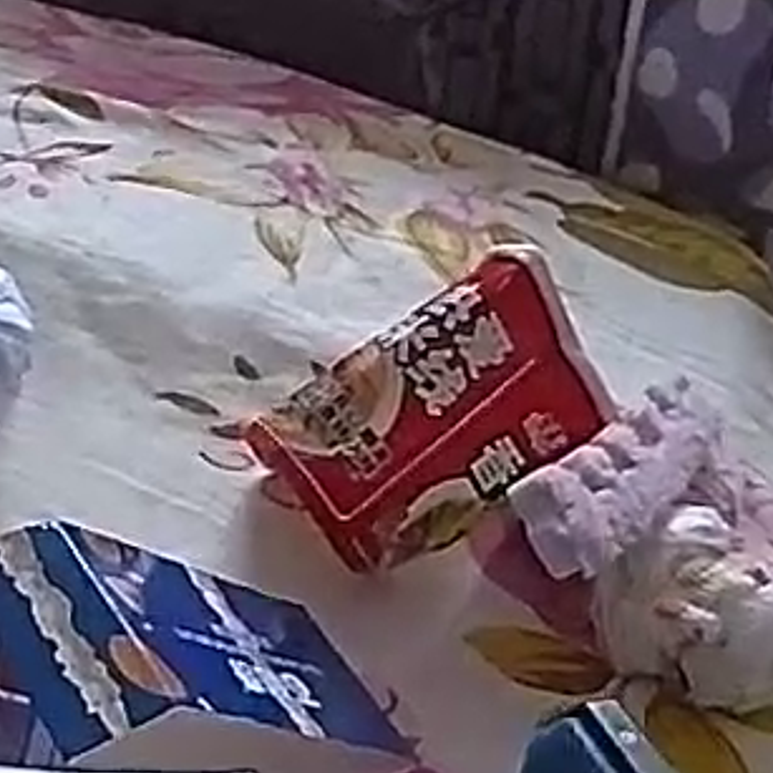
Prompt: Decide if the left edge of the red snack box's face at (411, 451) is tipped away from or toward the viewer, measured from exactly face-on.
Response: toward

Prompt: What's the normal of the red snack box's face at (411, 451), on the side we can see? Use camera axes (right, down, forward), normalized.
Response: (0.37, -0.09, -0.93)

